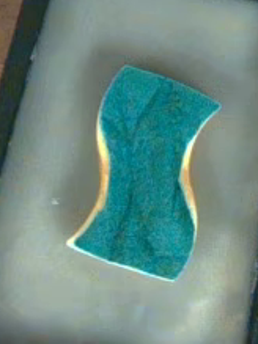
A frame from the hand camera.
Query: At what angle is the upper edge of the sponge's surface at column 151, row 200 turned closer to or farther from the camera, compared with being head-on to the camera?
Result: 6° farther from the camera
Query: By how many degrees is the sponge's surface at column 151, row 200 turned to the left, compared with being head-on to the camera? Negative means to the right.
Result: 7
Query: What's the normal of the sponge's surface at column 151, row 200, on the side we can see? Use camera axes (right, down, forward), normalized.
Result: x=-0.17, y=-0.16, z=-0.97
